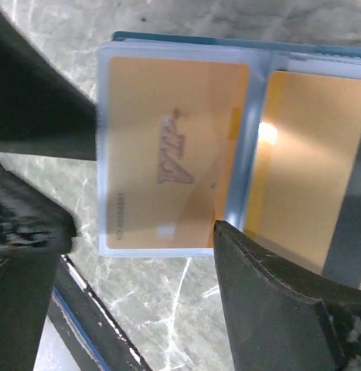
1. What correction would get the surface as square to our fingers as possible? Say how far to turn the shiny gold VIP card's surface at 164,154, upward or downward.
turn it down by 25°
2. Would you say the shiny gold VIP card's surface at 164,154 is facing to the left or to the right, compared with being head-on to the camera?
right
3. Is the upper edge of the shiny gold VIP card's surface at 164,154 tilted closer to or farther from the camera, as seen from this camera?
closer
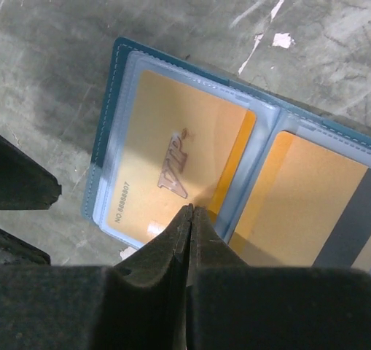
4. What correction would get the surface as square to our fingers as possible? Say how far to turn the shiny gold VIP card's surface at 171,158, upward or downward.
turn it down by 32°
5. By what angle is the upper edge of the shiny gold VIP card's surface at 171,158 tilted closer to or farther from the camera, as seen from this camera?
closer by 16°
